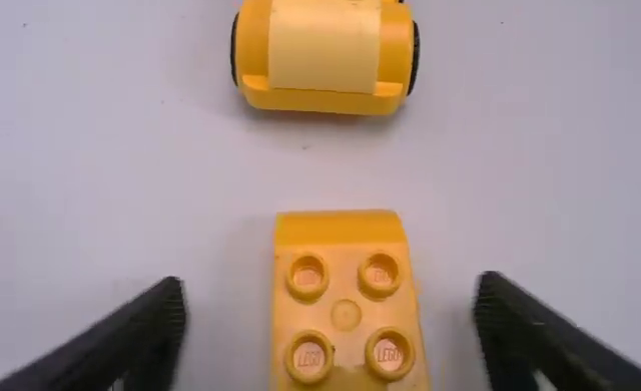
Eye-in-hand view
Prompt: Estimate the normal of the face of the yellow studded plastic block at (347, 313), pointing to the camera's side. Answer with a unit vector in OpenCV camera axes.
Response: [-0.02, -0.45, -0.89]

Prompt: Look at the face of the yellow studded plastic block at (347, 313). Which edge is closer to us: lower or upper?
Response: the lower edge

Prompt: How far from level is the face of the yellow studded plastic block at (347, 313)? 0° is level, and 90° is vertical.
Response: 3°

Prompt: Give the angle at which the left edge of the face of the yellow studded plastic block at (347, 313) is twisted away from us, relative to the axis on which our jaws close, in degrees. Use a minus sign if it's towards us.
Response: -1

